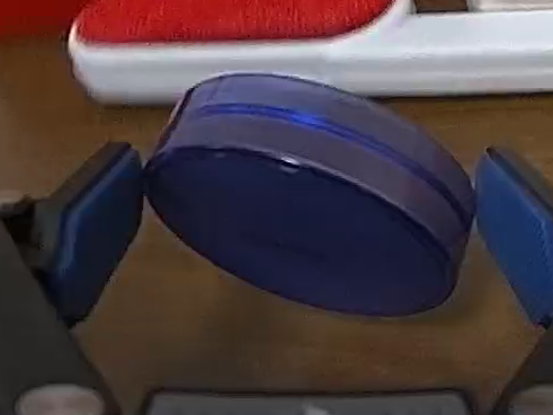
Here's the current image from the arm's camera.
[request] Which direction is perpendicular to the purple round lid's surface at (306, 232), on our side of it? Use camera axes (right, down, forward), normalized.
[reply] (-0.33, 0.75, -0.57)
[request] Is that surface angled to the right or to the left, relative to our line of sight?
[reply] left
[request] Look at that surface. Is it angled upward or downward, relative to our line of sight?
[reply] down
